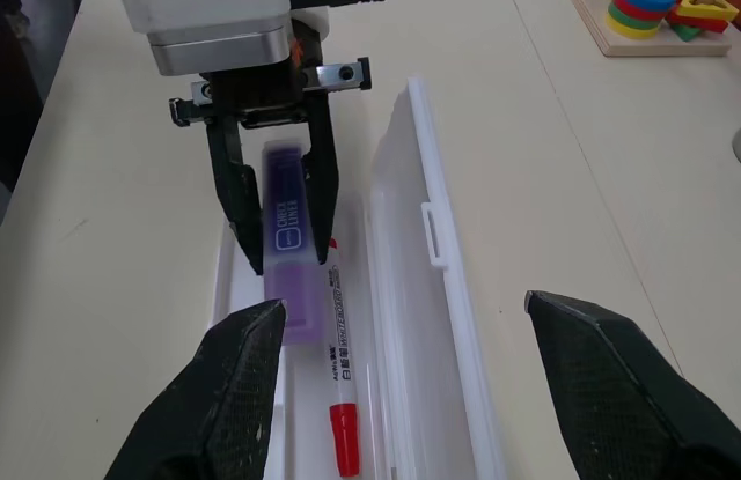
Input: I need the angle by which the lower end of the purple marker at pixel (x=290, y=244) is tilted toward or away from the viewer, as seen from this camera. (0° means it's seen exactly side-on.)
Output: Toward by 29°
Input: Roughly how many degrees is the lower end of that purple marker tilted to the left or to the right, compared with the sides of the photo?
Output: Right by 9°
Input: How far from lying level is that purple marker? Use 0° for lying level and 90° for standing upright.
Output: 6°
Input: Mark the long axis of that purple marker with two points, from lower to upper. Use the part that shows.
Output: (x=306, y=343) and (x=274, y=143)
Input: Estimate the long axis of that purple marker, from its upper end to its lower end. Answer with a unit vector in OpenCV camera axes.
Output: (0.21, 0.88, -0.44)
